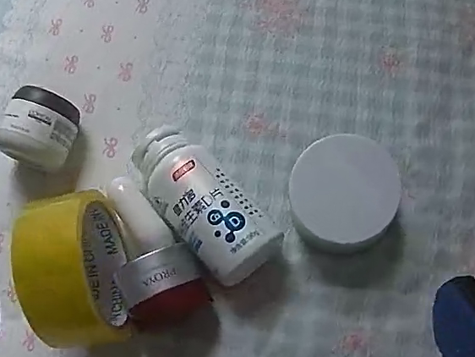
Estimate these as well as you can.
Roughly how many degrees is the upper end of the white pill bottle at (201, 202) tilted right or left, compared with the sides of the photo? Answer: 39° left
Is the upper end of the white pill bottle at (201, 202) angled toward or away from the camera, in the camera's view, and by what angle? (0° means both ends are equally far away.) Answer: 21° away from the camera
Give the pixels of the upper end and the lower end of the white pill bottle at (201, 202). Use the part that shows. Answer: (146, 133) and (257, 270)
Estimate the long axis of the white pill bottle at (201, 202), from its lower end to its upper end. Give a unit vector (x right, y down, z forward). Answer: x=-0.61, y=-0.71, z=0.34
